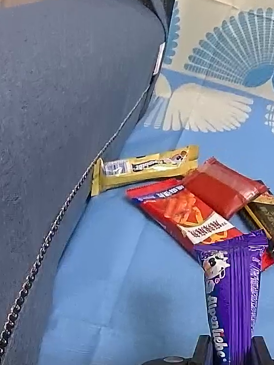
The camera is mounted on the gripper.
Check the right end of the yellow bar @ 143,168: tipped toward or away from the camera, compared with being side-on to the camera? away
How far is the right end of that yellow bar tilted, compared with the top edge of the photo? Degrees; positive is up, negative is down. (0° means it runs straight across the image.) 11
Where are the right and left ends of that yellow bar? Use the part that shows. 200,158 and 88,180
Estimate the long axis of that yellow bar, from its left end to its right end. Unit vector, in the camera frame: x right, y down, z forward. (0.96, -0.19, 0.19)
